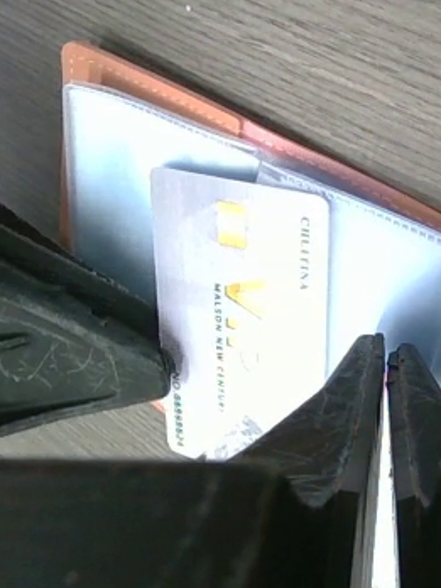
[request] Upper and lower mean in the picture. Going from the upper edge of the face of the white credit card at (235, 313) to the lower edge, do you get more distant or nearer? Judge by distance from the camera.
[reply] more distant
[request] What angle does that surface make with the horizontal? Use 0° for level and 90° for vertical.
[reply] 3°
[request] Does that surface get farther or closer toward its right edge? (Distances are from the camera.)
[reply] closer
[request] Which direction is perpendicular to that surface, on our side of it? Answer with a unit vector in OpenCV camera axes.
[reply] (-0.62, 0.31, -0.72)
